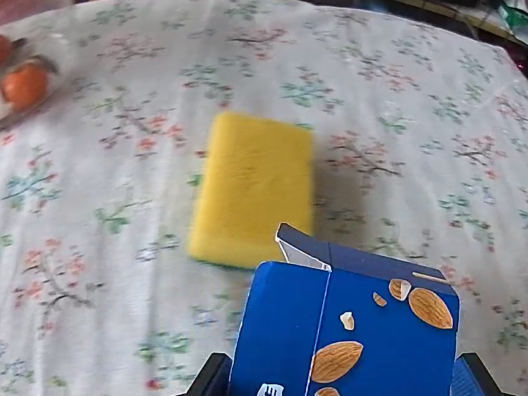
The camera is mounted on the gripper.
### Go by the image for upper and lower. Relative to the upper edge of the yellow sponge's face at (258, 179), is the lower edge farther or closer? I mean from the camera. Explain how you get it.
Normal (right, down, forward): (0.19, -0.51, -0.84)
Result: Closer

